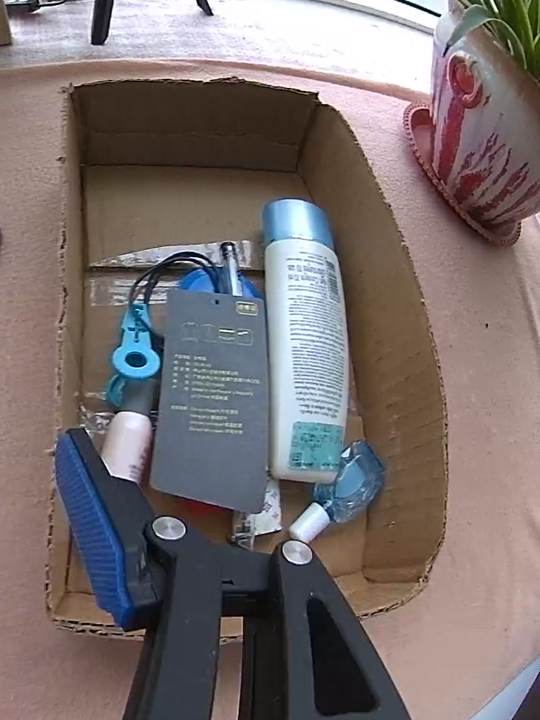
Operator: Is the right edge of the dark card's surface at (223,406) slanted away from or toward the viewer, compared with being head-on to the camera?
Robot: away from the viewer
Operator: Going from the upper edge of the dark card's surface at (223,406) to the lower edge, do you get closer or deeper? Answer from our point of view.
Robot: closer
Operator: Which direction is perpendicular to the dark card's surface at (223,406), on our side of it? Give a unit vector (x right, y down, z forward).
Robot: x=0.31, y=-0.43, z=-0.85
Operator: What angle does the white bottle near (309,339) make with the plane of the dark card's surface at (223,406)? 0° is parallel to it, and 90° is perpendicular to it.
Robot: 5°
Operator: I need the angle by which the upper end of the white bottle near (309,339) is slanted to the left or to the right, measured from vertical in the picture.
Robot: to the left by 3°
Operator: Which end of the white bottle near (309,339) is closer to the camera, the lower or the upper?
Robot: the lower end
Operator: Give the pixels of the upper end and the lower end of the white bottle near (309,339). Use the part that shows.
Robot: (292,197) and (305,483)
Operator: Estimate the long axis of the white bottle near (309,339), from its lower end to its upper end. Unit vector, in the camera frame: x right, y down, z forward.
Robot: x=0.00, y=-0.93, z=0.36
